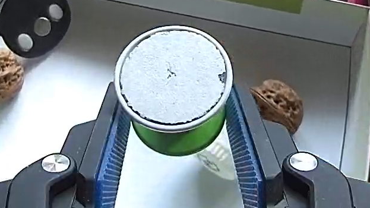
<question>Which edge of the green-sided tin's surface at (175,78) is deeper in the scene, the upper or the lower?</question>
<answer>Upper.</answer>
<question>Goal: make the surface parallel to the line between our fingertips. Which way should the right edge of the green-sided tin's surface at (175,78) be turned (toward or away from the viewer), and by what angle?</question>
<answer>Turn it away from the viewer by 4 degrees.</answer>
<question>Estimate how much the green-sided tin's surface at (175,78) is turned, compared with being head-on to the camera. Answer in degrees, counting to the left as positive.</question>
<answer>4</answer>
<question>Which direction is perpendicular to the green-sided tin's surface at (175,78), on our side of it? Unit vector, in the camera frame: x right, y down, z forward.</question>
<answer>x=-0.03, y=-0.37, z=-0.93</answer>
